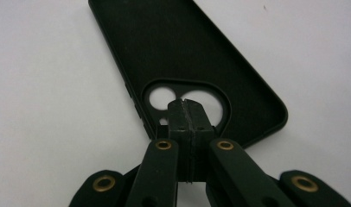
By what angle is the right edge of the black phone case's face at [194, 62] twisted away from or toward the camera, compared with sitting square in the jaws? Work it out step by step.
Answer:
Normal (right, down, forward): x=0.03, y=-0.43, z=-0.90
Line between the fingertips: x=1.00, y=0.01, z=0.05
Result: Toward the camera by 1 degree
